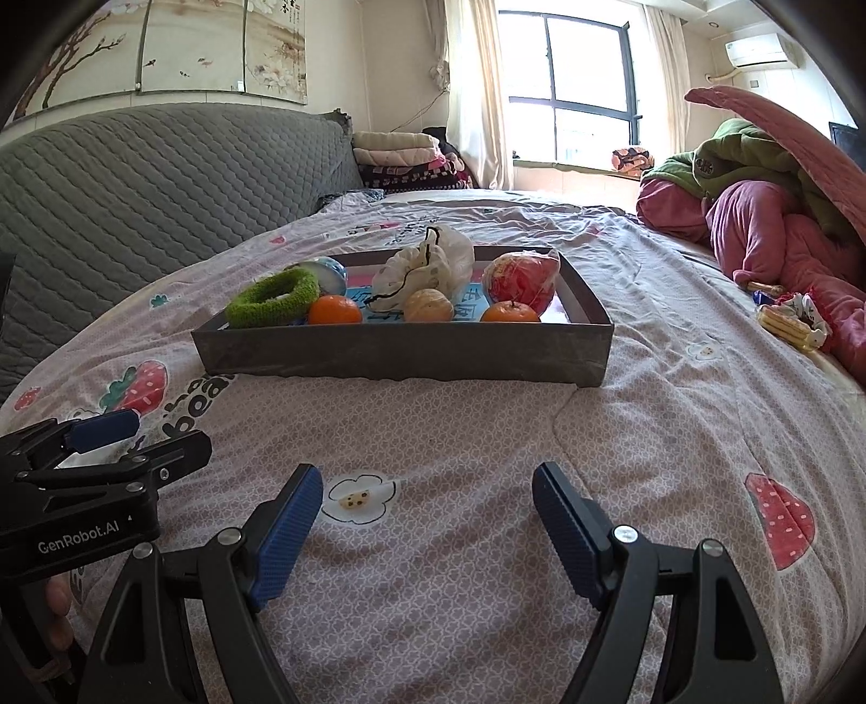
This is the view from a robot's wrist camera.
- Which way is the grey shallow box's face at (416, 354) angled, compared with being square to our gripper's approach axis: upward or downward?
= down
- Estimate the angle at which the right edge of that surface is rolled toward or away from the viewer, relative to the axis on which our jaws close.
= 10 degrees toward
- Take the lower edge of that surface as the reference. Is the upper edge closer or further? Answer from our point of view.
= closer
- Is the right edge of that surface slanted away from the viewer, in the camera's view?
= no
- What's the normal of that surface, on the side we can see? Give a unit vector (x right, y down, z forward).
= [-0.17, 0.47, -0.86]
